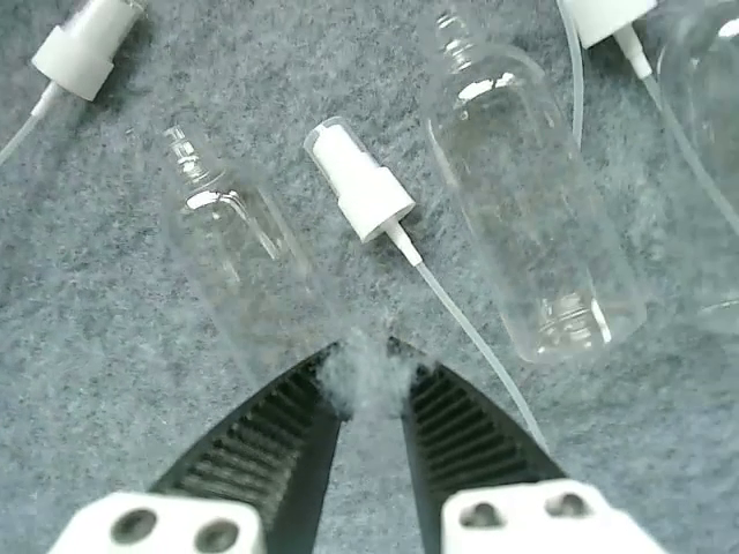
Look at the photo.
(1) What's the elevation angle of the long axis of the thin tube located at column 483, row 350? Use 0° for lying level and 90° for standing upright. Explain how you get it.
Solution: Ends: lower column 553, row 446; upper column 420, row 263
Axis, upper to lower (right, down, forward): (0.59, 0.81, 0.01)
Up: (-0.13, 0.11, -0.98)
Result: 0 degrees.
